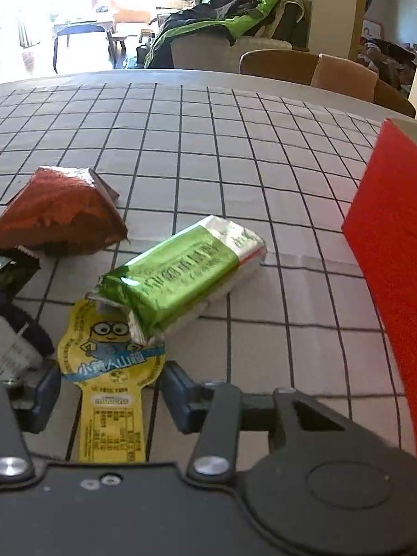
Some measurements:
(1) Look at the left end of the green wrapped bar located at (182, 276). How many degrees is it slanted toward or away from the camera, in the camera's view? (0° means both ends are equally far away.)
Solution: 40° toward
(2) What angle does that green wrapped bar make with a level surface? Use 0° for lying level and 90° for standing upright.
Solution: 8°
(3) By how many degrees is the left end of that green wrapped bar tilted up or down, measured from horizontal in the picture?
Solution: 32° down
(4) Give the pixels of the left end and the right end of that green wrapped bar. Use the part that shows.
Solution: (106, 322) and (257, 229)
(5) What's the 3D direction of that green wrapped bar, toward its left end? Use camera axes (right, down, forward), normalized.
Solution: [-0.63, 0.42, -0.65]
